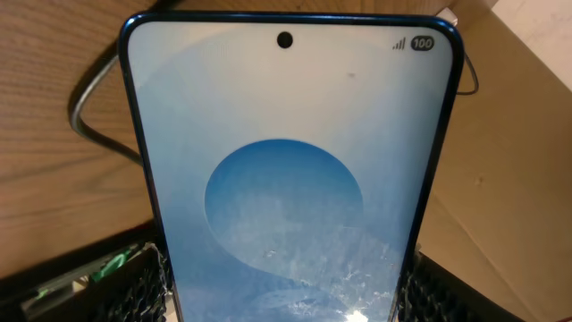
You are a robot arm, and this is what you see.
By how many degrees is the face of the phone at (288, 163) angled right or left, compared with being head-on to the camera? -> Left by 3°
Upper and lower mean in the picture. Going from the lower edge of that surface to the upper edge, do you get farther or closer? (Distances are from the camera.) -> Closer
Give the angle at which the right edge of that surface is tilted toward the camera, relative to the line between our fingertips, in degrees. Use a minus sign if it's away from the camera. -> 2
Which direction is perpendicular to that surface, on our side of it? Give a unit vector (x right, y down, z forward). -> (-0.05, 0.38, -0.92)
